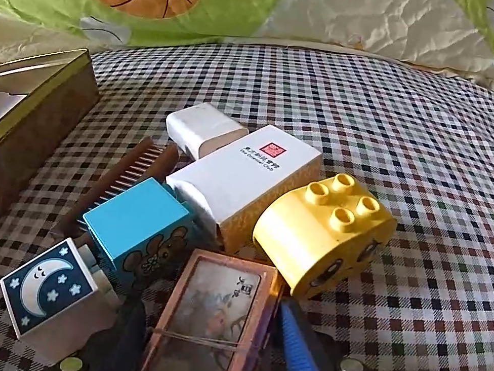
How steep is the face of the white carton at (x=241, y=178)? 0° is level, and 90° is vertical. 1°
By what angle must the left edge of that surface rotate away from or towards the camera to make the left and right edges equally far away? turn it 4° away from the camera
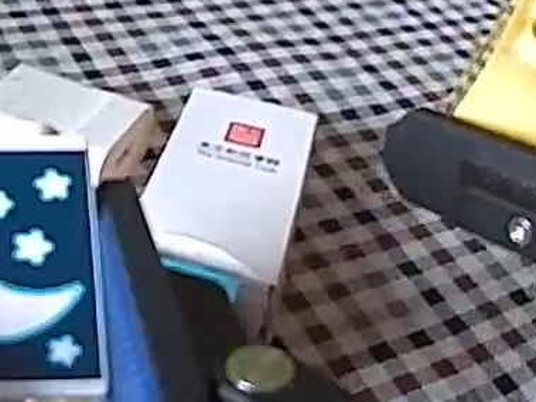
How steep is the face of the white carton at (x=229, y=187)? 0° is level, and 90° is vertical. 1°
